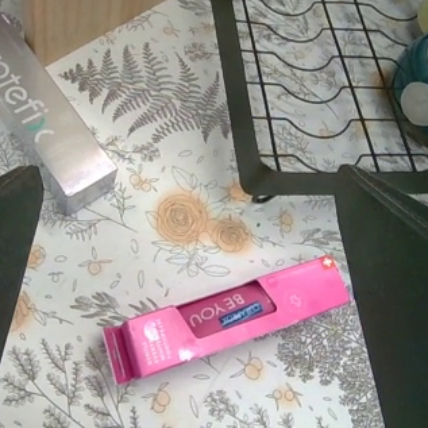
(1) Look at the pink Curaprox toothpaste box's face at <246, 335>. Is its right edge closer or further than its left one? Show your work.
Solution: Normal (right, down, forward): x=0.25, y=-0.32, z=-0.91
Result: Further.
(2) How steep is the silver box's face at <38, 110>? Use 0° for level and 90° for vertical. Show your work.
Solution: Normal (right, down, forward): x=0.23, y=-0.33, z=-0.91
Up: x=0.24, y=-0.34, z=-0.91
Result: 1°.
